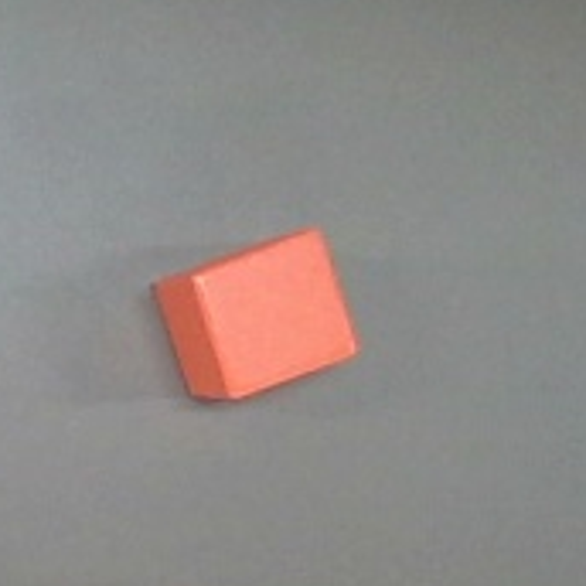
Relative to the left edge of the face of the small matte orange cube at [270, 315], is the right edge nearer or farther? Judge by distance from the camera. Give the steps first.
Normal (right, down, forward): (0.34, -0.04, -0.94)
Result: farther
